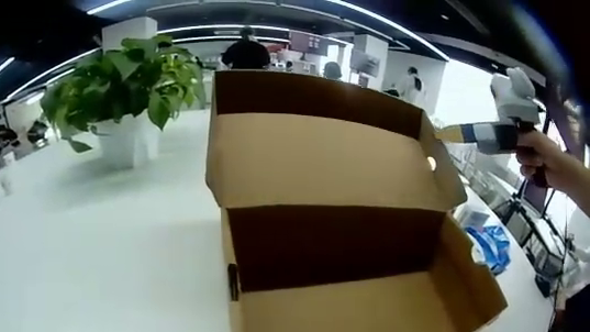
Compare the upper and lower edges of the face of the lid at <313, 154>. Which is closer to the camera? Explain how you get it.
Normal (right, down, forward): [0.23, -0.63, -0.74]
Result: The lower edge
